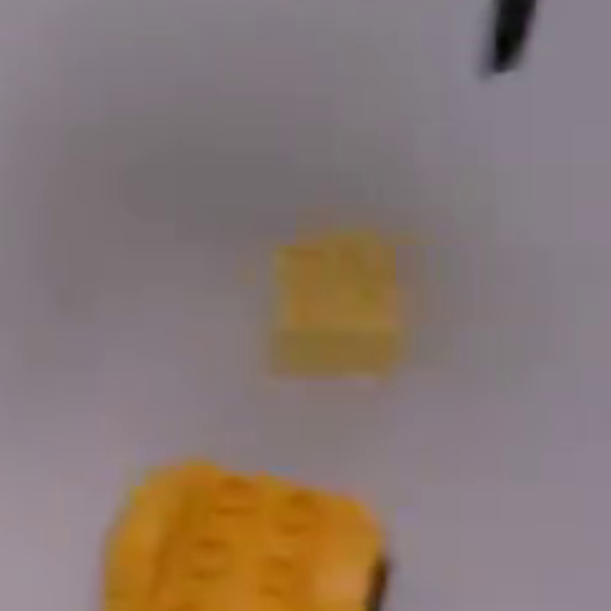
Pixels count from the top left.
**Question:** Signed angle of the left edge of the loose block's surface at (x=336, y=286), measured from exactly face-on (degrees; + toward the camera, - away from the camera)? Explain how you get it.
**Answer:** Normal (right, down, forward): (0.00, -0.66, -0.75)
Result: 2

